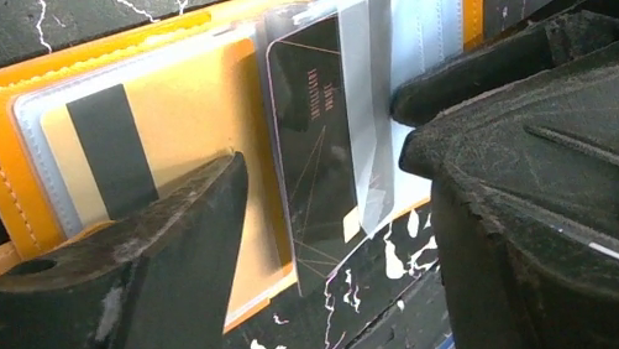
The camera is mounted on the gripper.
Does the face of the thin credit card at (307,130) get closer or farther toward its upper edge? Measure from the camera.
Closer

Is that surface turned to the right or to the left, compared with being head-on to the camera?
Right

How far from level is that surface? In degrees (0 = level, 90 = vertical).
3 degrees

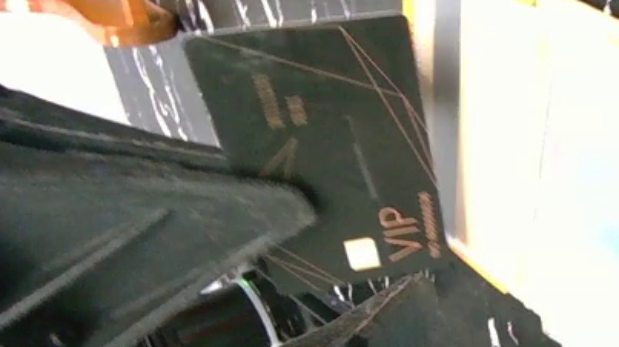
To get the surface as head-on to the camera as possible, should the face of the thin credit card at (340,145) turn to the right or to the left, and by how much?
0 degrees

